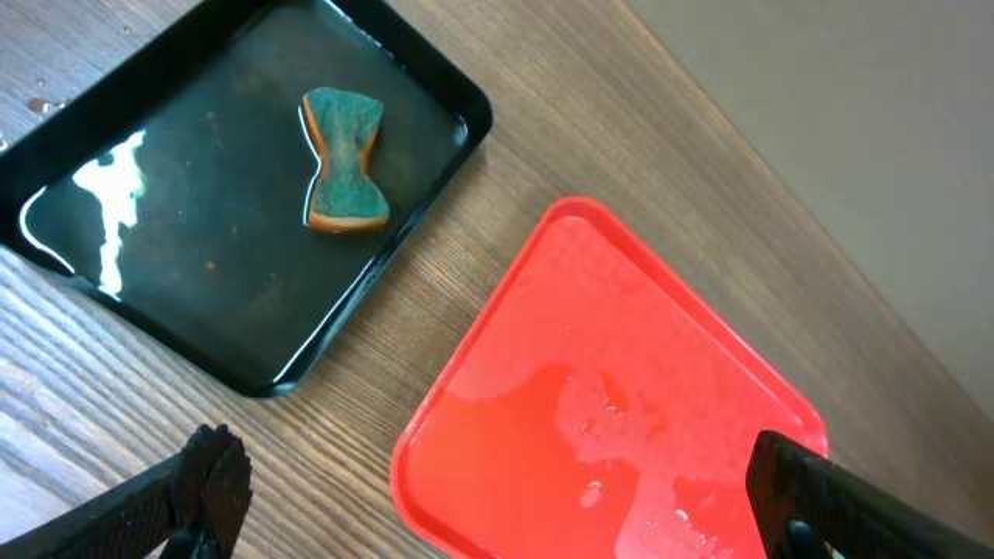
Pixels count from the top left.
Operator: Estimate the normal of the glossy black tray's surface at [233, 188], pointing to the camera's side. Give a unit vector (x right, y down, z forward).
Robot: [0.43, -0.17, -0.89]
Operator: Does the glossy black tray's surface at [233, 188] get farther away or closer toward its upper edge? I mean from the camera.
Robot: farther away
